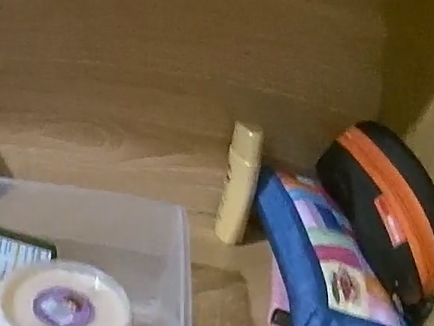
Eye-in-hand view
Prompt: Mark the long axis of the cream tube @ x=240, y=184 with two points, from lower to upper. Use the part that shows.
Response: x=225, y=245 and x=250, y=123

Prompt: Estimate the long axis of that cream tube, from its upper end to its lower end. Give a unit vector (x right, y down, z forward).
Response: (-0.19, 0.92, 0.35)

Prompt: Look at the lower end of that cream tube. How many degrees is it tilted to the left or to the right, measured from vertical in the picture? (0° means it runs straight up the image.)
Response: To the left by 11°.

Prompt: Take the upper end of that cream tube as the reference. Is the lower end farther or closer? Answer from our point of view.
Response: Farther.

